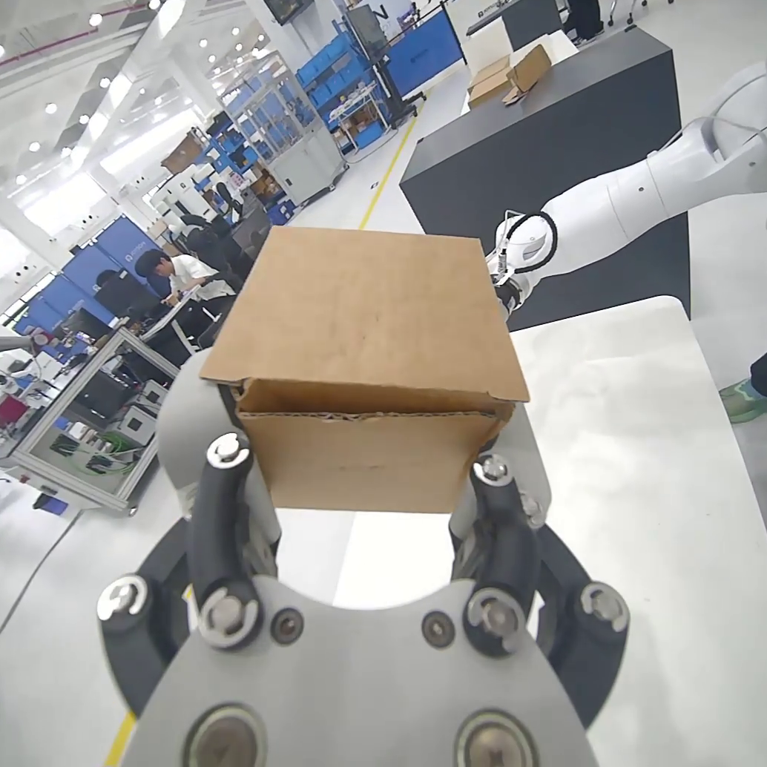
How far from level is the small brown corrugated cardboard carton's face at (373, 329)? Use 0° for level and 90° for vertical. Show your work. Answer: Normal (right, down, forward): [0.08, -0.62, -0.78]
Up: [-0.53, -0.59, -0.61]
Result: 37°.
